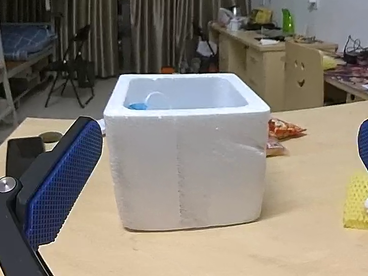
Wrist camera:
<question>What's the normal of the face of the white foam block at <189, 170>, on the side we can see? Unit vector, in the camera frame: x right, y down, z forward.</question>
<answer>(0.09, 0.44, -0.89)</answer>
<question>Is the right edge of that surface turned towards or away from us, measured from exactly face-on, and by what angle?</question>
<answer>8 deg away.</answer>
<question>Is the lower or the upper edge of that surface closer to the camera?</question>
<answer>Upper.</answer>
